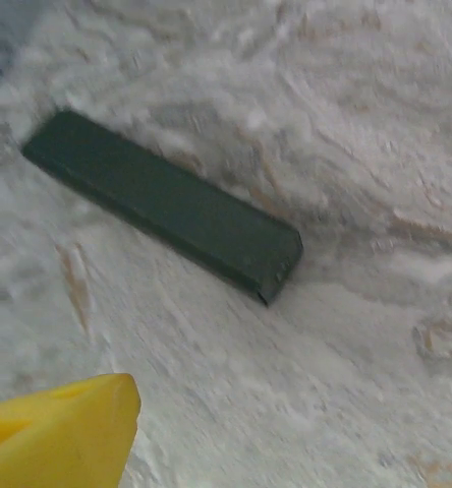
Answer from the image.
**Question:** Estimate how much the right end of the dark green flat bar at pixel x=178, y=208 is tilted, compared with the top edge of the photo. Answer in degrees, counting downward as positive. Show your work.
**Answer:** Ends: right x=290, y=275; left x=38, y=124
Result: 31

